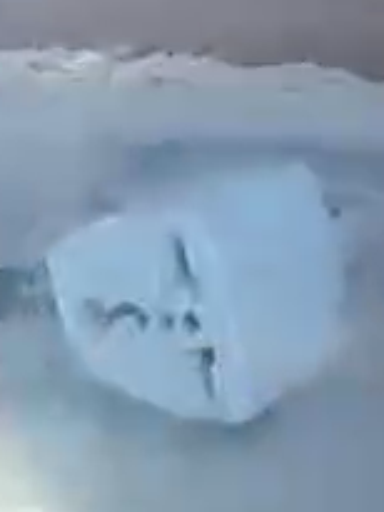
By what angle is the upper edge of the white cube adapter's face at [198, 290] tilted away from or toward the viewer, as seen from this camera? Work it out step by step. Normal (right, down, forward): [-0.22, 0.46, -0.86]
Result: 29 degrees toward the viewer.
